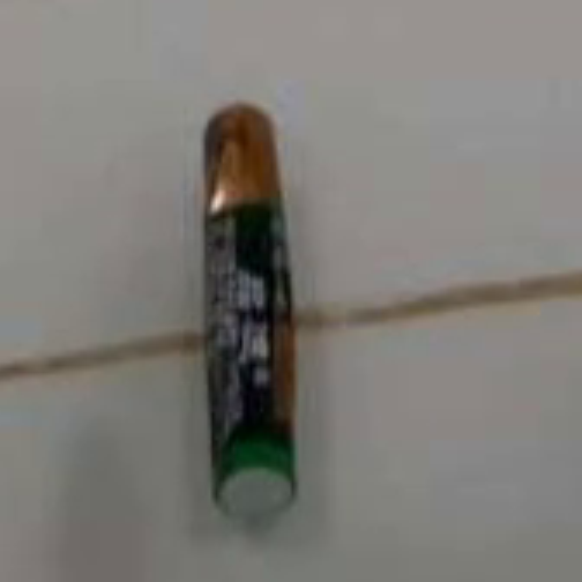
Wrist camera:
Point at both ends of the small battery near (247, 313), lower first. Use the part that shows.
(254, 524) and (240, 104)
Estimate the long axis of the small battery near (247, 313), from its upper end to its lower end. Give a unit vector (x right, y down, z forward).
(0.06, 0.83, -0.55)
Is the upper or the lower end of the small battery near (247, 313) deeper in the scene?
The upper end
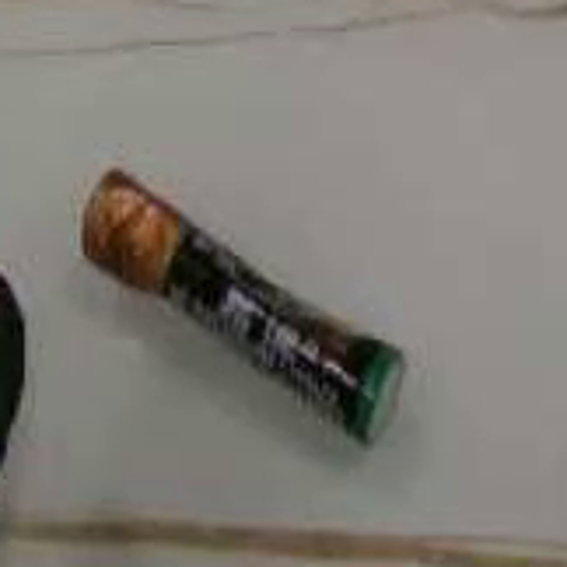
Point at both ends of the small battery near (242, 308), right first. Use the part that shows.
(393, 409) and (87, 203)
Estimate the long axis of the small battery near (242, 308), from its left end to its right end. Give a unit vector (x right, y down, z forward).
(0.83, 0.41, -0.39)
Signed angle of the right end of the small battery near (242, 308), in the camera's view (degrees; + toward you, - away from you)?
25
